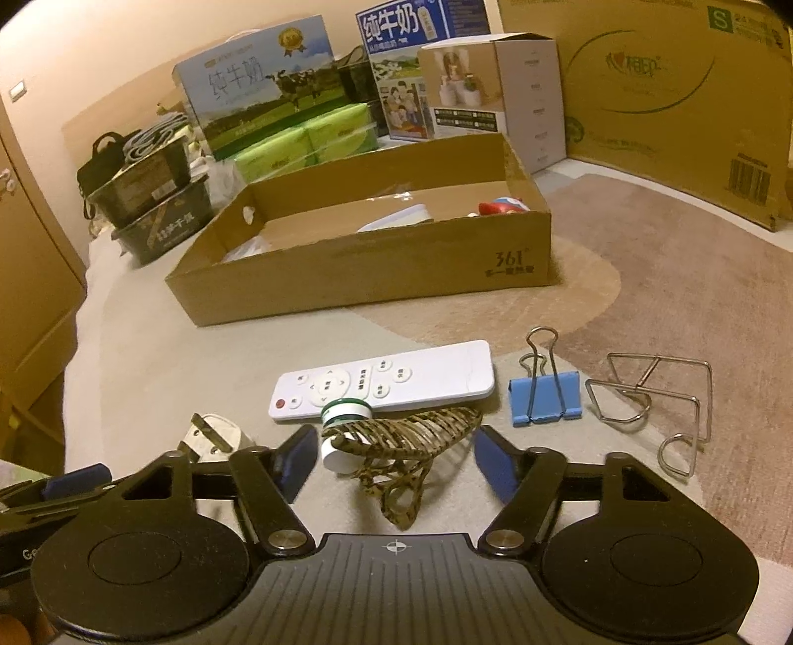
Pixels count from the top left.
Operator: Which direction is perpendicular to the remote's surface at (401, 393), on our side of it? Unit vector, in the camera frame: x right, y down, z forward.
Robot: [-0.32, -0.65, -0.69]
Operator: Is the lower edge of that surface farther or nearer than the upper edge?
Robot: Nearer.
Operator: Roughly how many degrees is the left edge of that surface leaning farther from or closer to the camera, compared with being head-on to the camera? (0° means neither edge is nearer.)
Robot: Farther from the camera by 21 deg.
